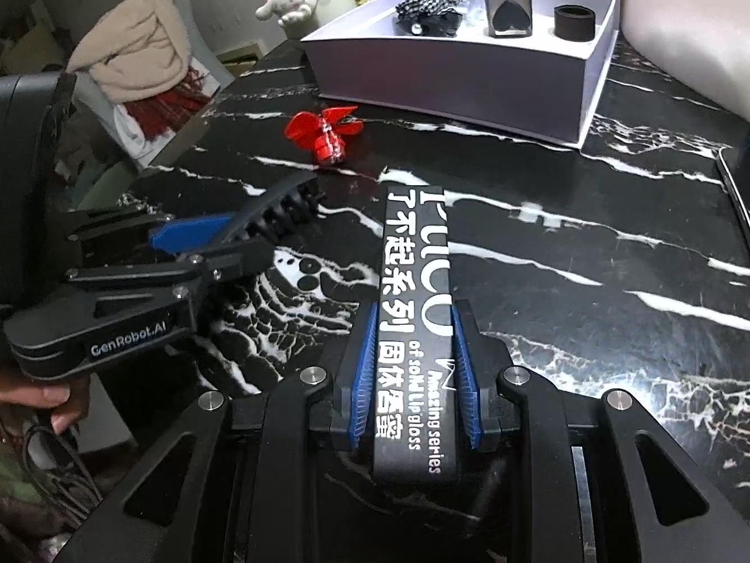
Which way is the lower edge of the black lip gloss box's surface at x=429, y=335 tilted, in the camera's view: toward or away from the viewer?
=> toward
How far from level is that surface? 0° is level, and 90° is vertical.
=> 11 deg
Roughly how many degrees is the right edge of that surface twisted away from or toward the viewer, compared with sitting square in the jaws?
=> 2 deg toward
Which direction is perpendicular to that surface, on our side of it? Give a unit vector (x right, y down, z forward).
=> (-0.12, -0.51, -0.85)
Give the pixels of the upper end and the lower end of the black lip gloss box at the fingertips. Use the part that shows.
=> x=414, y=186 and x=415, y=483
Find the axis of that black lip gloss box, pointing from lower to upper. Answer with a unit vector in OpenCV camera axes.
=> (0.07, -0.86, 0.51)
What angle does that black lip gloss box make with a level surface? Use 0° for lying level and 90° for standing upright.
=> 1 deg
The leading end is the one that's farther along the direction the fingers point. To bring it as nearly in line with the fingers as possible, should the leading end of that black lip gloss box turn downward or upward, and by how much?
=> turn it 34 deg down
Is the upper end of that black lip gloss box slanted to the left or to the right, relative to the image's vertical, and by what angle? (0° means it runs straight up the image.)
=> 0 deg
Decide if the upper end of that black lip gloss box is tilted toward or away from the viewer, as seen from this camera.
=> away
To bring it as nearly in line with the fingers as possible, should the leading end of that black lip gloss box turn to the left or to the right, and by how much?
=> 0 deg
